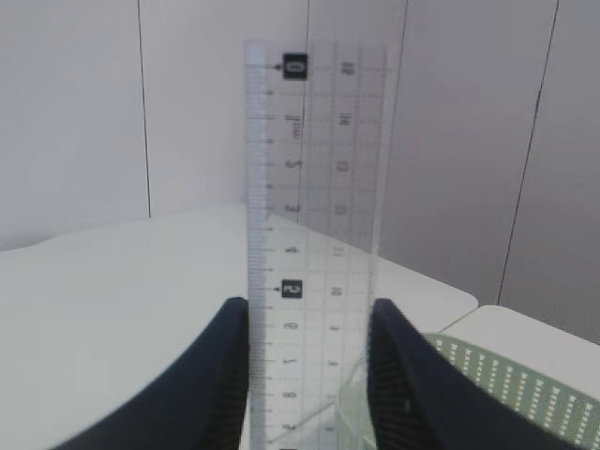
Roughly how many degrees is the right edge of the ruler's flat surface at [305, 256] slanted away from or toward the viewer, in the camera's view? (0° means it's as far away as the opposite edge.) Away by 2 degrees.
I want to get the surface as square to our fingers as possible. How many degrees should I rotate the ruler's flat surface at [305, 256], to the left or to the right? Turn it left by 2 degrees.
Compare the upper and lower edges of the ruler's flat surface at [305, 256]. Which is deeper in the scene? Lower.
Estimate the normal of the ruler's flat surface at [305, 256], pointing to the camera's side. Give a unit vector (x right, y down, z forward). (0.02, 0.35, -0.94)
